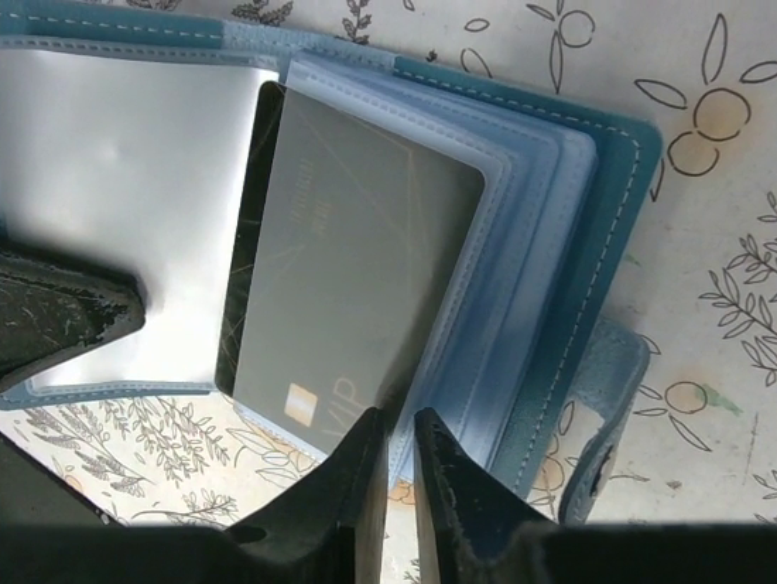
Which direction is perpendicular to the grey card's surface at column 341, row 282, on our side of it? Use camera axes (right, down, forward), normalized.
(-0.41, 0.31, -0.86)
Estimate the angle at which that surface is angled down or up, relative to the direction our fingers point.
26 deg up
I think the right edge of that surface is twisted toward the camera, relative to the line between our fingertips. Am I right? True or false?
true
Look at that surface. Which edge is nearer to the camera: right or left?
right
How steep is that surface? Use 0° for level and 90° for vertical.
2 deg
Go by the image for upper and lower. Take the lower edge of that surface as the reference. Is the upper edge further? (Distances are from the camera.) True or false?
false
